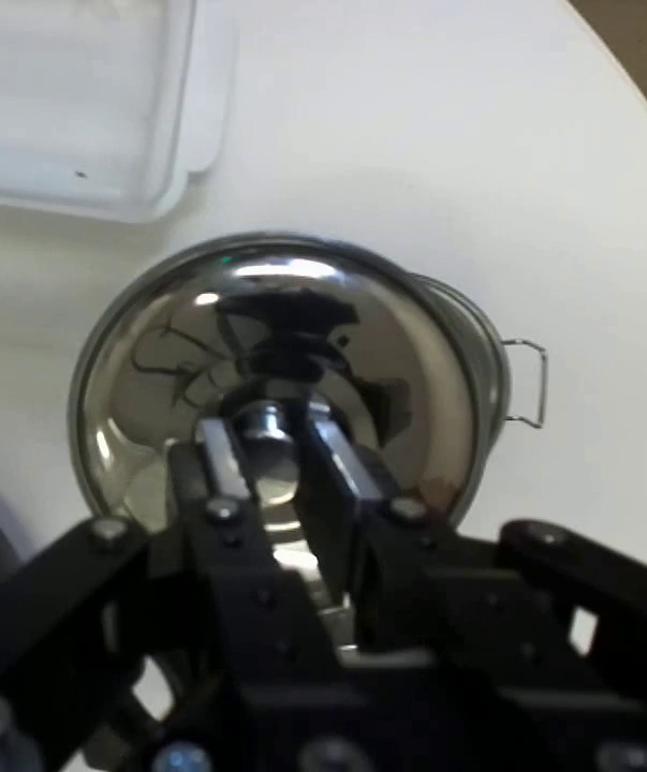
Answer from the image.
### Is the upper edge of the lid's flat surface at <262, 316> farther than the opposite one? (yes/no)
no

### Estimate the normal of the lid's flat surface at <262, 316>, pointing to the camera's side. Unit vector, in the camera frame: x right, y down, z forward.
(0.15, 0.23, -0.96)

